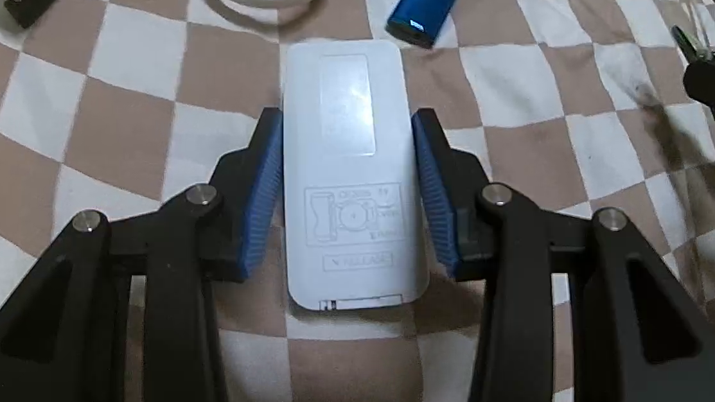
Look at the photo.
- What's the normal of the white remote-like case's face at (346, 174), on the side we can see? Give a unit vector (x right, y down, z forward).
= [0.06, -0.11, -0.99]
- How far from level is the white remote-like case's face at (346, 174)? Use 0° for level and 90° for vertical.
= 6°
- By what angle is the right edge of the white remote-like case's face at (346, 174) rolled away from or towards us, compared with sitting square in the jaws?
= 1° away
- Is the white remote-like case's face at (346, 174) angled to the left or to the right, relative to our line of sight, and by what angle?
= 2° right
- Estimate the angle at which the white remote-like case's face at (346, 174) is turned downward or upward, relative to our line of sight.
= 10° up
